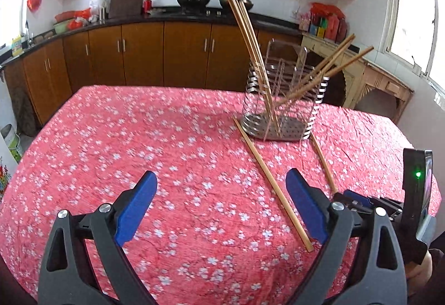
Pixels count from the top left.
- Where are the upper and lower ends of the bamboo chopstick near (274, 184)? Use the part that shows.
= (233, 117) and (312, 251)
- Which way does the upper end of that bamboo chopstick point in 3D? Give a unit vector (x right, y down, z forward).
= x=-0.31, y=-0.72, z=0.62
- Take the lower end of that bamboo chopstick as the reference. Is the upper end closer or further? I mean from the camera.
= Further
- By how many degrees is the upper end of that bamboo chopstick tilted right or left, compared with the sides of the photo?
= Left by 30 degrees
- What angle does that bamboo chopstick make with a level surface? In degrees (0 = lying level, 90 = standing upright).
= 0 degrees
